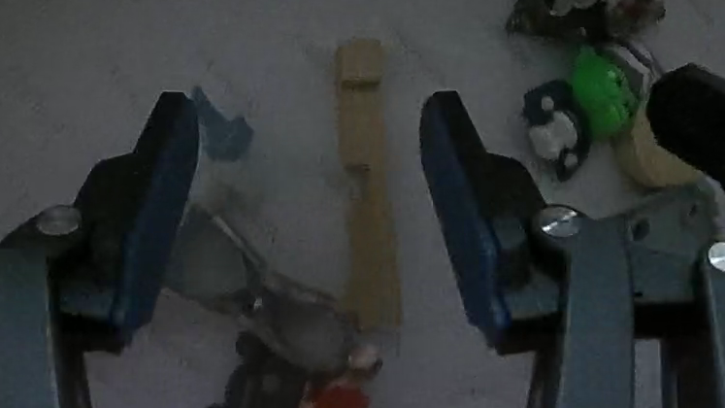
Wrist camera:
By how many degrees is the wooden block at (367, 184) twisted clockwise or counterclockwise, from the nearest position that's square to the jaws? Counterclockwise by 5°
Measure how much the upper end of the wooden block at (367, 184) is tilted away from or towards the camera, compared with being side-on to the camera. Away from the camera by 4°
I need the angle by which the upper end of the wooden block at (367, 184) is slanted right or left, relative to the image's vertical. Left by 5°
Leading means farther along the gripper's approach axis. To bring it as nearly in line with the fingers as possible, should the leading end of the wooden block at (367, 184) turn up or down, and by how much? Turn it down by 48°
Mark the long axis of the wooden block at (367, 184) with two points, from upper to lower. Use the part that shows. (354, 39) and (378, 328)
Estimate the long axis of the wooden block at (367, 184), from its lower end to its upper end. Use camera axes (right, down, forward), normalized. x=-0.09, y=-1.00, z=0.03
